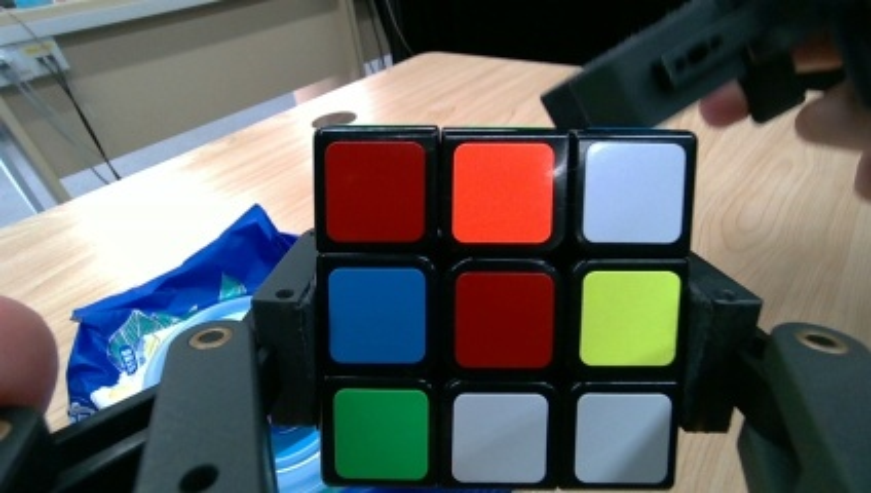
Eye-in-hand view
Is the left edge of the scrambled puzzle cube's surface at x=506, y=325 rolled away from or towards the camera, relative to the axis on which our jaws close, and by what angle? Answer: 2° away from the camera.
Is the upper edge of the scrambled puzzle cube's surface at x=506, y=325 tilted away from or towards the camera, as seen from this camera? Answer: Towards the camera.
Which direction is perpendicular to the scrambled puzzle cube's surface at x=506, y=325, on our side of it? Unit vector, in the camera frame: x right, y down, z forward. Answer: (-0.03, 0.09, -1.00)
